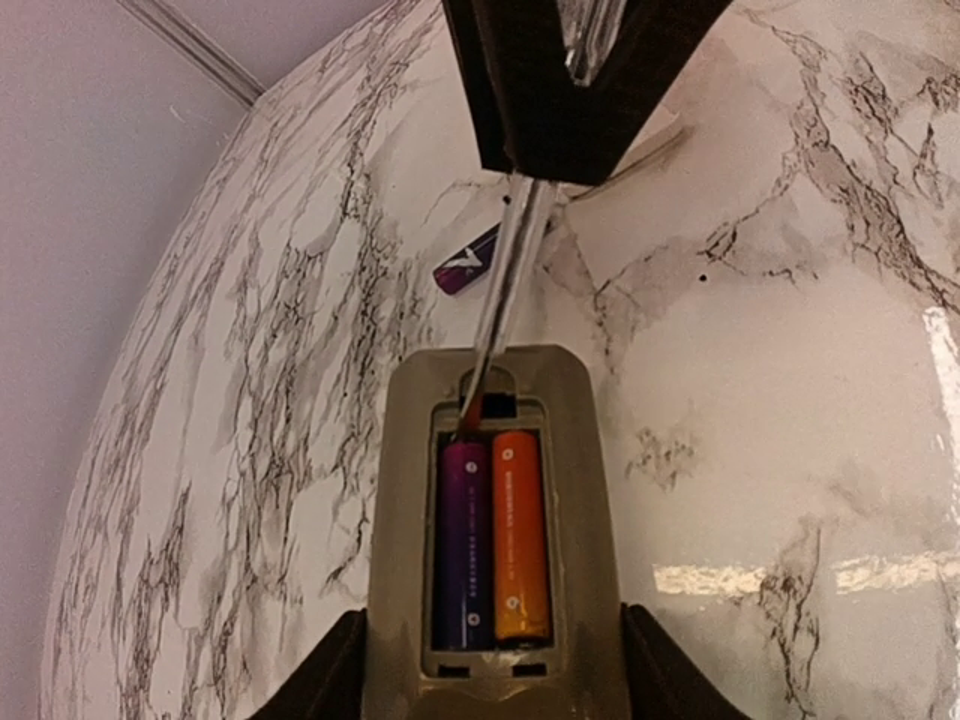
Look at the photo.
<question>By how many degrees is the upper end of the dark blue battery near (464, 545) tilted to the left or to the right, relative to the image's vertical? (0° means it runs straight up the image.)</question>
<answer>1 degree to the right</answer>
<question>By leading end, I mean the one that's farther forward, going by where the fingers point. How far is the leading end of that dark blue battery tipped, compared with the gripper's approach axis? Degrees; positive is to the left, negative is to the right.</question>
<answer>-1</answer>
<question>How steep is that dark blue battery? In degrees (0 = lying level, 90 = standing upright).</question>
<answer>6 degrees</answer>
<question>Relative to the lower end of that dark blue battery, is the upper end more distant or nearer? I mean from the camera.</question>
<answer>more distant</answer>
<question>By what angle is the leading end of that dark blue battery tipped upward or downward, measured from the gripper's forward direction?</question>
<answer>30 degrees upward</answer>
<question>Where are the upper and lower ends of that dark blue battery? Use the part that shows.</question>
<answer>(466, 441) and (462, 650)</answer>
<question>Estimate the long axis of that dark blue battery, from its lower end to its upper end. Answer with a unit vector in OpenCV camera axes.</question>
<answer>[0.01, -0.79, 0.61]</answer>
